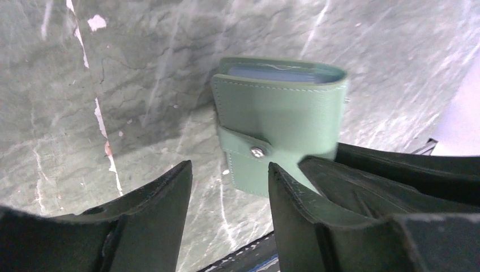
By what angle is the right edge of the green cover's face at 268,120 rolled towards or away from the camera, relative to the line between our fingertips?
Towards by 24°.
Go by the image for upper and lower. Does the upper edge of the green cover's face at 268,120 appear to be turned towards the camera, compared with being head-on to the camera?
Yes.
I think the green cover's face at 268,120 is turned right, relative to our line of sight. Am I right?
No.
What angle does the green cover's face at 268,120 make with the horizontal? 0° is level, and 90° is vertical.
58°.
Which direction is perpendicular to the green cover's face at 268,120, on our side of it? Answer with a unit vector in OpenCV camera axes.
x=-0.42, y=0.62, z=-0.66
